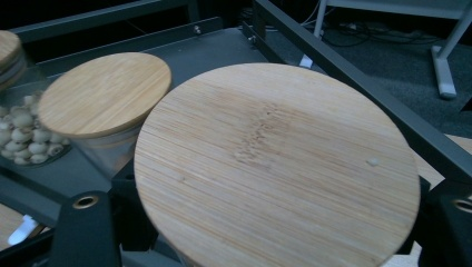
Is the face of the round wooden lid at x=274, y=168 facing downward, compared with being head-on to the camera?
No.
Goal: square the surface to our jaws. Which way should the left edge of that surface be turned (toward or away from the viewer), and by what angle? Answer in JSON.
{"turn": "toward", "degrees": 1}
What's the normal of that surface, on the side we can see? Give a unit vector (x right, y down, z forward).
[-0.01, -0.62, -0.79]
